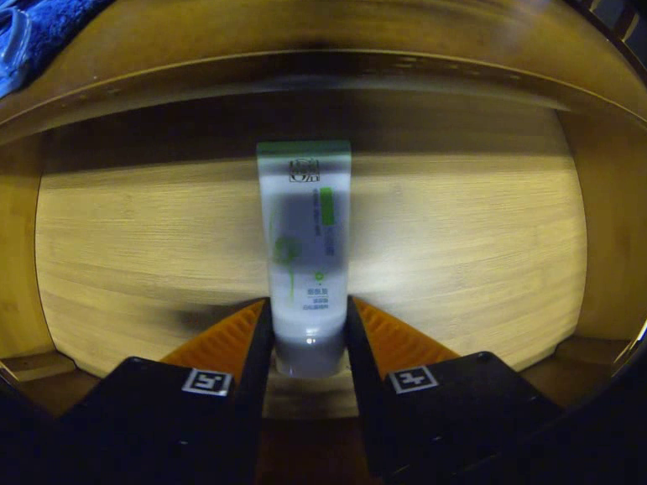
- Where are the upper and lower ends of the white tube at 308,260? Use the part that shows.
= 305,140 and 312,377
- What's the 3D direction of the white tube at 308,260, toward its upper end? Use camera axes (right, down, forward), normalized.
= (-0.02, -0.97, -0.25)
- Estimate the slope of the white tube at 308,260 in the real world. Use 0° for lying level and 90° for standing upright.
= 7 degrees.
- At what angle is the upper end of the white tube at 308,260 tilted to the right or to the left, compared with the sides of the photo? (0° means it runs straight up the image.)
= Left by 2 degrees.
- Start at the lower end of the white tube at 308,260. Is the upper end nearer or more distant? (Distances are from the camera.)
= Nearer.
